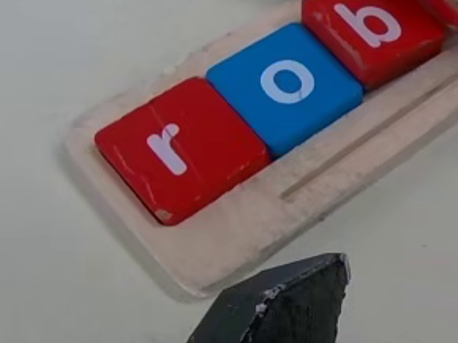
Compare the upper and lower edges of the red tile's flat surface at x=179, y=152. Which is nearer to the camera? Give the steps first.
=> Normal (right, down, forward): [-0.21, -0.43, -0.88]
Result: lower
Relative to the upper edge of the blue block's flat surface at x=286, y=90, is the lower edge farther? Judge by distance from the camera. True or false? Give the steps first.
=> Normal (right, down, forward): [-0.17, -0.42, -0.89]
Result: false
